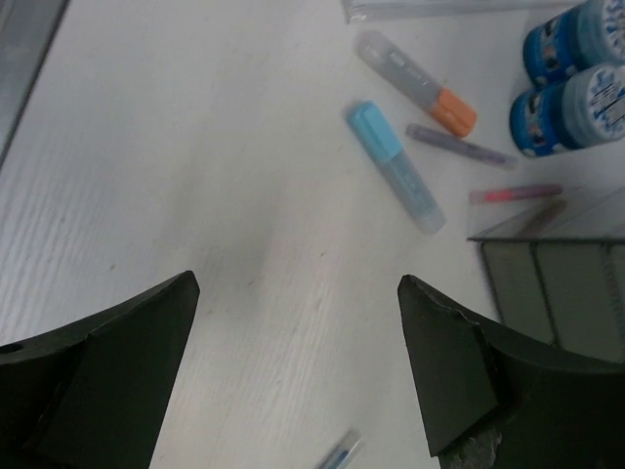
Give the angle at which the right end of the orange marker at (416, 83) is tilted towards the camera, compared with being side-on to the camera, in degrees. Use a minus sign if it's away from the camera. -14
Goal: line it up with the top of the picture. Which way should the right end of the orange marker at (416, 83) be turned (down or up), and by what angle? Turn it up by 40°
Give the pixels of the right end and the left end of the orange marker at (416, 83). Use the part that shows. (472, 129) and (359, 36)
